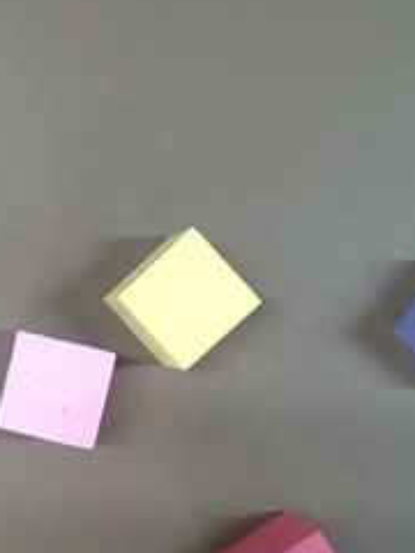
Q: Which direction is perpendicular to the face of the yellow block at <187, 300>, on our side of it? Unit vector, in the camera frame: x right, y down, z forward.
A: x=0.25, y=-0.04, z=-0.97
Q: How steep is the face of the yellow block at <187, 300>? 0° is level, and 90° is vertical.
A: 0 degrees
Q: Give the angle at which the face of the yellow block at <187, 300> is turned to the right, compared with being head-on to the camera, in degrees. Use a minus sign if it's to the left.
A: 13
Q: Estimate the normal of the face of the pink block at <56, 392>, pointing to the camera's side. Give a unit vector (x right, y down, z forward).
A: x=0.25, y=-0.03, z=-0.97
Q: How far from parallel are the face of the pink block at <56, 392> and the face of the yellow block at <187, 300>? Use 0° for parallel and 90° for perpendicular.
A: 0 degrees
